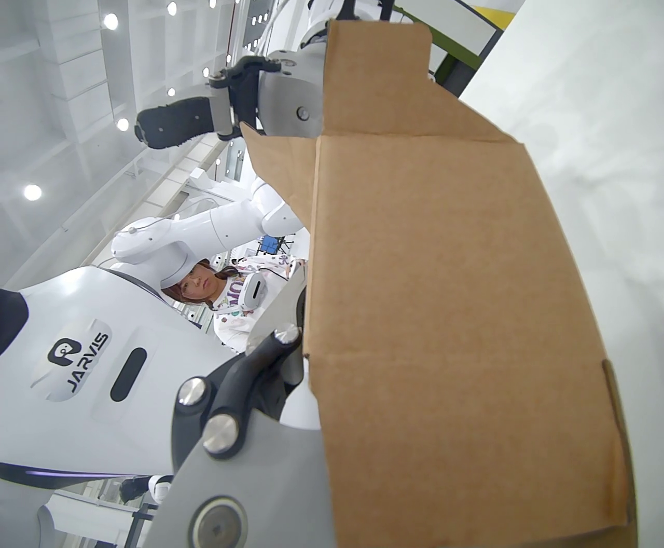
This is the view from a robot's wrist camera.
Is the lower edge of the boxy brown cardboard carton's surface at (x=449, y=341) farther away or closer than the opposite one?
closer

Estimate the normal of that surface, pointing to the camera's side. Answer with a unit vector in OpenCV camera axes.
x=0.05, y=-0.39, z=-0.92

